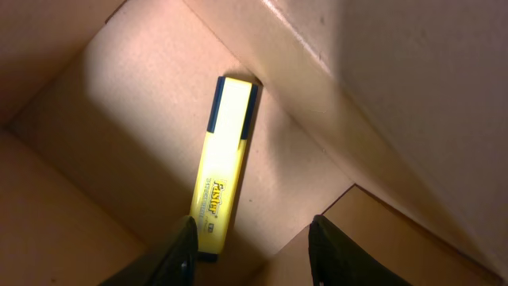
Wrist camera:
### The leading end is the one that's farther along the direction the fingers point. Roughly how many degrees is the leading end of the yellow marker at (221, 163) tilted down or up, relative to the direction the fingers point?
up by 75°

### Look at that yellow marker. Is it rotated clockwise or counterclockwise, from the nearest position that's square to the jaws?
clockwise

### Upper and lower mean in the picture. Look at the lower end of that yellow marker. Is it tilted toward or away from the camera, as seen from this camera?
away

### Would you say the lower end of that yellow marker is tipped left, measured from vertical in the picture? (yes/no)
yes

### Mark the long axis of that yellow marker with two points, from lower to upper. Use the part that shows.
(203, 252) and (237, 79)

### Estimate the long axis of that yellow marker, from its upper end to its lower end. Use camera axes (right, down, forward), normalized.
x=-0.21, y=0.96, z=0.17

